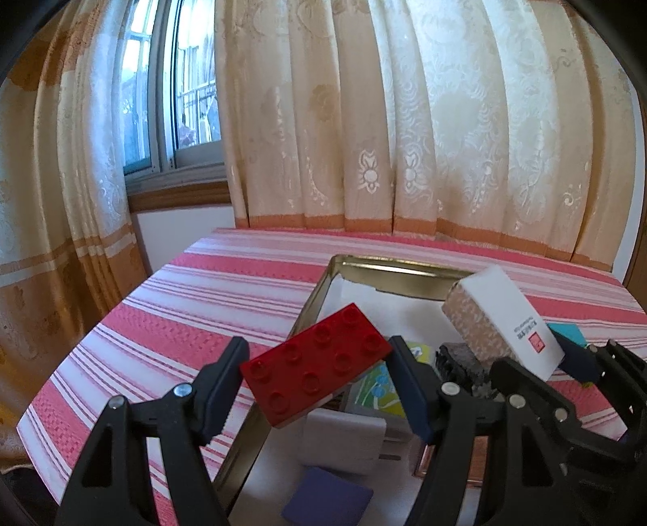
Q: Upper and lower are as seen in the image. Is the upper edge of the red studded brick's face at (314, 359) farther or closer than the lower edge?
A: Farther
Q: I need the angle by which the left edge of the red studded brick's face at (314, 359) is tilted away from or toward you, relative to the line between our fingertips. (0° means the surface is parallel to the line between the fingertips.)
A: Toward me by 1°
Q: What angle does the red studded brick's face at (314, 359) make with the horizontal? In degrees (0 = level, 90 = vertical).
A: 25°
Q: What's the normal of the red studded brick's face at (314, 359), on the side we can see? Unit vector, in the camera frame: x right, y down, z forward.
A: [0.06, -0.62, -0.78]
